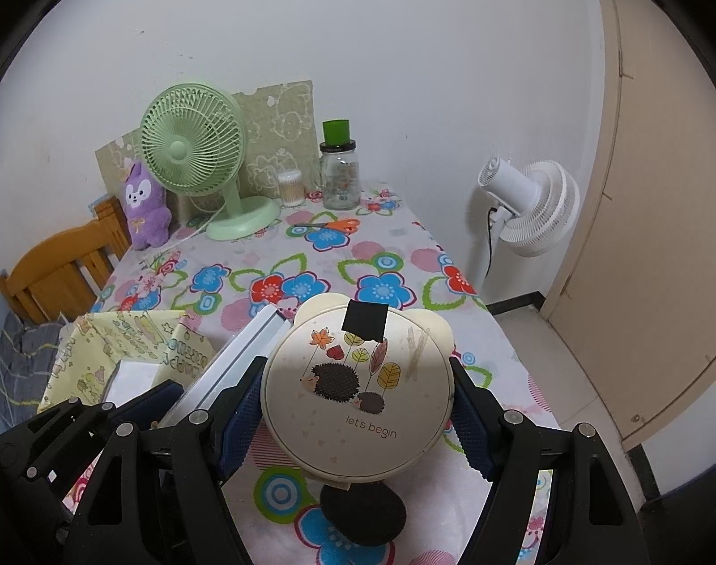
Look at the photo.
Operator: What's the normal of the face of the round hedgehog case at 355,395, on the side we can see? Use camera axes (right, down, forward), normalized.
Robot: x=-0.08, y=-0.65, z=-0.75
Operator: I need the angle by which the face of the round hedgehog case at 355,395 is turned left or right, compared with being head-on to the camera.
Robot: 5° left
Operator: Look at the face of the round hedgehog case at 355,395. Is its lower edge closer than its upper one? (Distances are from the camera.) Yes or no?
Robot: Yes
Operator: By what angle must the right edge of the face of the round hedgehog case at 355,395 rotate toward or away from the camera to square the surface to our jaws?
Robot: Turn it 5° away from the camera
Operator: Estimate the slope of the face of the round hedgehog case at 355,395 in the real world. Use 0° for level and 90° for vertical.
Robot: 8°
